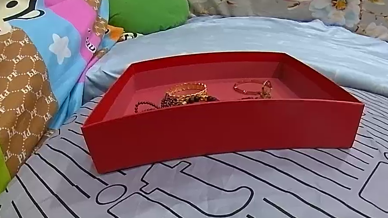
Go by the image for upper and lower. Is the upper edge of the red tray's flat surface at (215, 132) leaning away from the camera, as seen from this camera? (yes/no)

No.

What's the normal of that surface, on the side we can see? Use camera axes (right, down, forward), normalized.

x=0.05, y=0.41, z=-0.91

